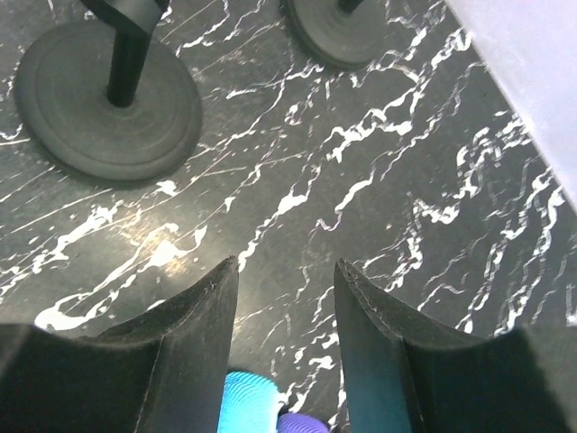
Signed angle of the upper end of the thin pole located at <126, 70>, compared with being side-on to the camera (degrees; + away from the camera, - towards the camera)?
-61
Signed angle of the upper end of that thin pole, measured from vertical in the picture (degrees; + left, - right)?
-14
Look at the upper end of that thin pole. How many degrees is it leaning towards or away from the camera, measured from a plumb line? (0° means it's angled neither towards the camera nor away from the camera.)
1 degree away
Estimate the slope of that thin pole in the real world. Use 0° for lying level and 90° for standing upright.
85 degrees
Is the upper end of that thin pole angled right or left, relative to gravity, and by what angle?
5 degrees right
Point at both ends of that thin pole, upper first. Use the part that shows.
<135, 32> and <117, 106>
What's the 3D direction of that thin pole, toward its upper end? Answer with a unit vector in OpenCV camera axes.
x=0.51, y=-0.14, z=-0.85
